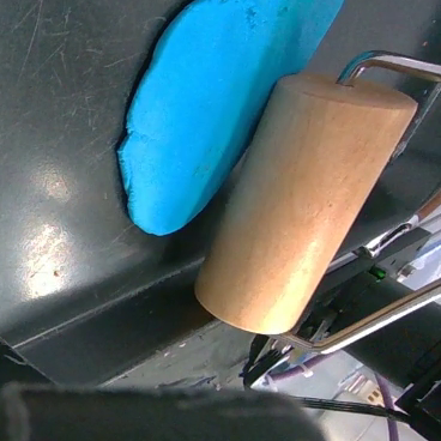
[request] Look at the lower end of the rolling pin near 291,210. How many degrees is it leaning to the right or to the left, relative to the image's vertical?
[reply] left by 23°
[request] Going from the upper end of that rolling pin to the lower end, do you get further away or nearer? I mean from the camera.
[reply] further away
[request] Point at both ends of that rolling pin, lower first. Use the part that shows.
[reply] 240,328 and 347,78
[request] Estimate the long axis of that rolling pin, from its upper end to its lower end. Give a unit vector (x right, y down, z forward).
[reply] (-0.27, 0.86, 0.43)
